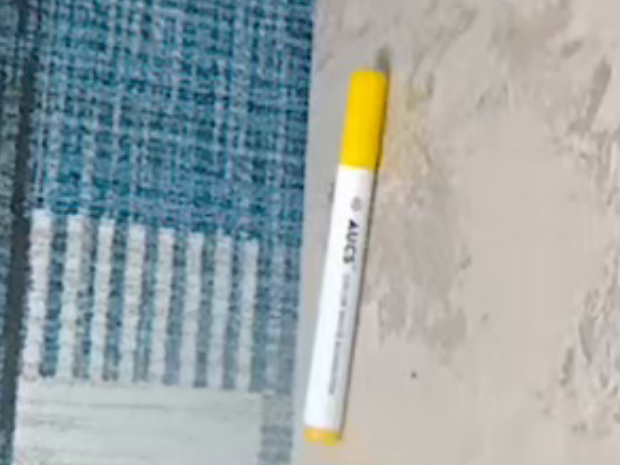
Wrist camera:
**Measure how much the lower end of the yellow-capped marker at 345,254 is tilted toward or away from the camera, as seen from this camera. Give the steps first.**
Ends: lower 319,442; upper 371,67
Axis, upper to lower (right, down, forward): x=-0.15, y=0.99, z=0.06
Result: 4° away

